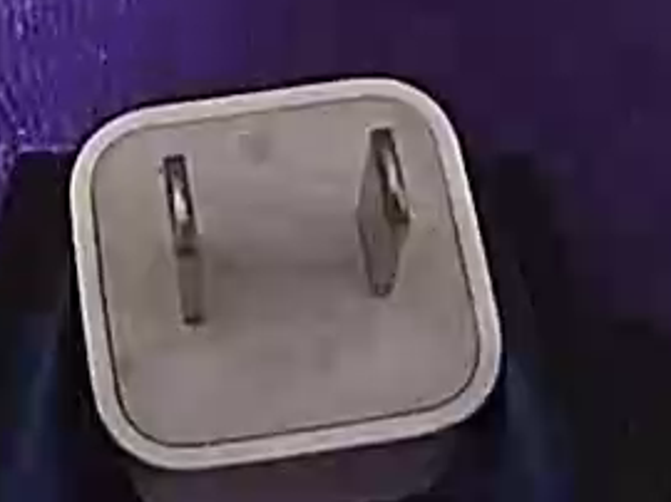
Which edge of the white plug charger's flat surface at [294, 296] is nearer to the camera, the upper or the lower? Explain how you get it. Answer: Normal (right, down, forward): x=0.05, y=-0.21, z=-0.98
Result: The lower edge.
